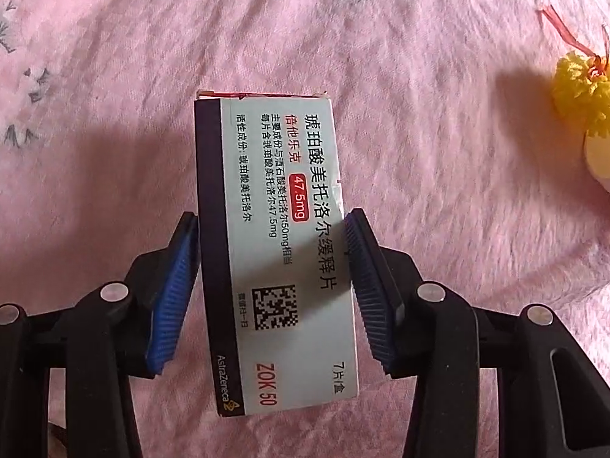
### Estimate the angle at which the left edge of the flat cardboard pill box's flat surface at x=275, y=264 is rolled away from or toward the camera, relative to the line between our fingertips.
10 degrees toward

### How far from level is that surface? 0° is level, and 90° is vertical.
5 degrees

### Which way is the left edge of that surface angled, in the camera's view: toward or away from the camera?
Toward

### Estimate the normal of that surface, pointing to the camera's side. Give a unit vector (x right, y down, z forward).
[0.26, -0.03, -0.96]

